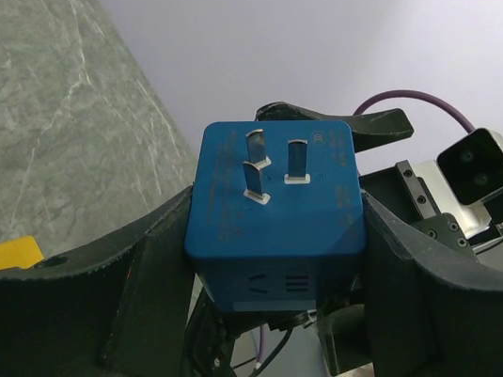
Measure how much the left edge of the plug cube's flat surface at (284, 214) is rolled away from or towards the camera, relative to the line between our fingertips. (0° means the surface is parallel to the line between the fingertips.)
2 degrees towards

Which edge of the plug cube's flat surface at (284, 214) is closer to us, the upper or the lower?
lower

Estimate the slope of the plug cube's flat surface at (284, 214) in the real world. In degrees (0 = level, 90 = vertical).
66 degrees

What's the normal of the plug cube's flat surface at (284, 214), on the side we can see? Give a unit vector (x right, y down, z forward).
(-0.07, -0.53, -0.85)

